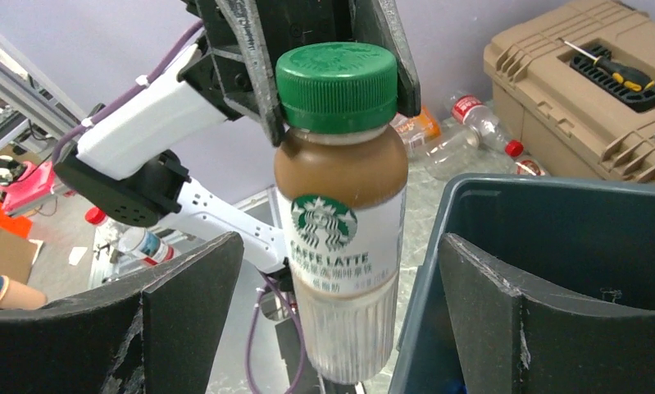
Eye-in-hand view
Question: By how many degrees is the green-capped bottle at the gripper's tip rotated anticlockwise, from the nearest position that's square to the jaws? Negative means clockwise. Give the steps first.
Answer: Ends: upper (x=334, y=42); lower (x=348, y=383)
Axis, lower to upper (right, down, forward): [-0.05, -0.90, -0.43]
Fingers: [0.05, -0.77, 0.64]
Result: 1

